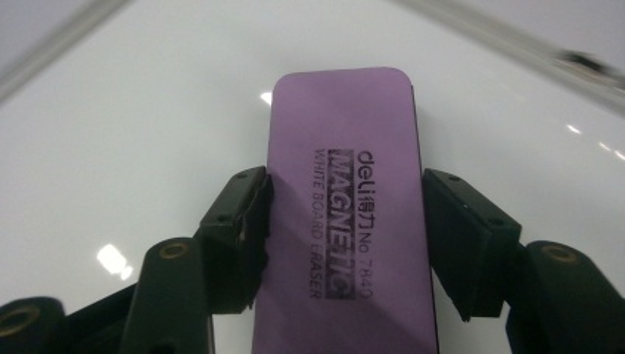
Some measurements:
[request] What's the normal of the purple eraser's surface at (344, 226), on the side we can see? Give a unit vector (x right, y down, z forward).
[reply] (-0.10, -0.31, -0.95)
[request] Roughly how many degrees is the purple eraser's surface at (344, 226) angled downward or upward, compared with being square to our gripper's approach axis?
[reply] Up by 36°.
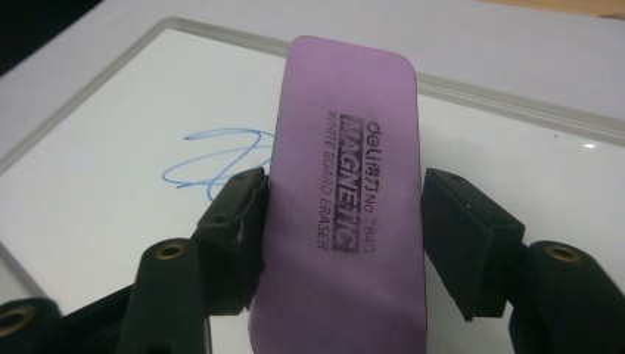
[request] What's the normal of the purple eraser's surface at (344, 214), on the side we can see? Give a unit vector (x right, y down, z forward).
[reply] (0.06, -0.33, -0.94)
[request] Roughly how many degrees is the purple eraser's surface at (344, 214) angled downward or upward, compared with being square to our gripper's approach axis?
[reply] Up by 37°.
